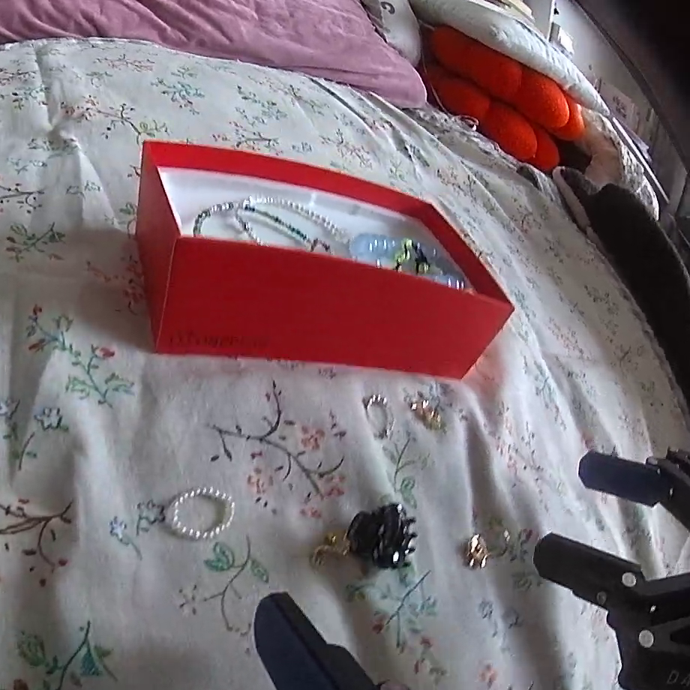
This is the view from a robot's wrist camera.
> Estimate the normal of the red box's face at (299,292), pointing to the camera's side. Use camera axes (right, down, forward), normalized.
x=0.34, y=0.71, z=-0.62
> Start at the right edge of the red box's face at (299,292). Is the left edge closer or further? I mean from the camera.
closer
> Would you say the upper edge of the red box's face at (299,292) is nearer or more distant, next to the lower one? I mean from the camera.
nearer
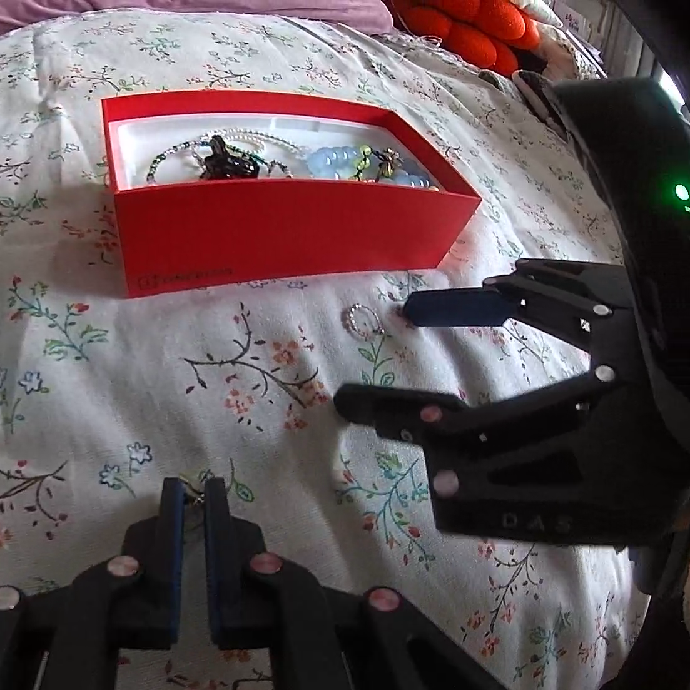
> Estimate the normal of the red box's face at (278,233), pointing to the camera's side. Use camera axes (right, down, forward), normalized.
x=0.38, y=0.83, z=-0.41
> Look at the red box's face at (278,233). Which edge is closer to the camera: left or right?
left
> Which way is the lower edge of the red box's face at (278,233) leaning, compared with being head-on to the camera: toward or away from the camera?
away
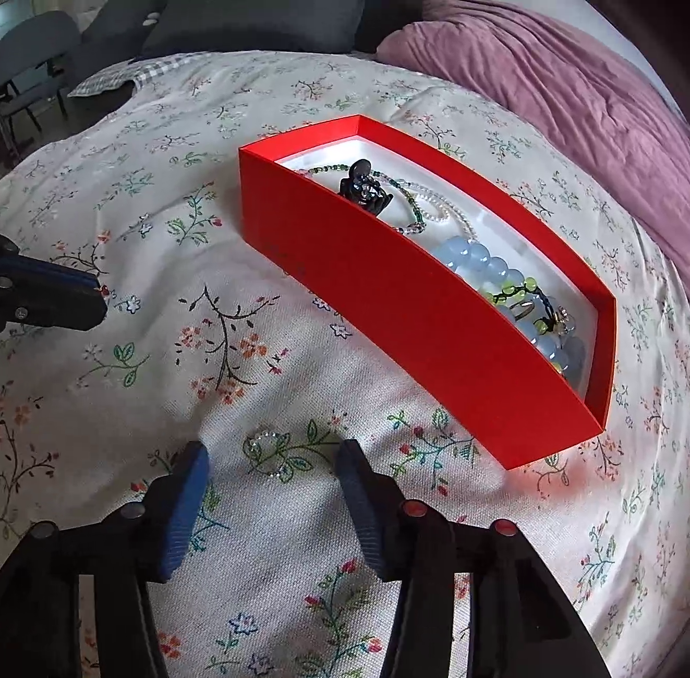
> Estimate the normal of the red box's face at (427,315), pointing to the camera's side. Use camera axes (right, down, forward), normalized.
x=-0.63, y=0.55, z=-0.54
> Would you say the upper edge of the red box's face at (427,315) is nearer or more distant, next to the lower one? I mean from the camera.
nearer
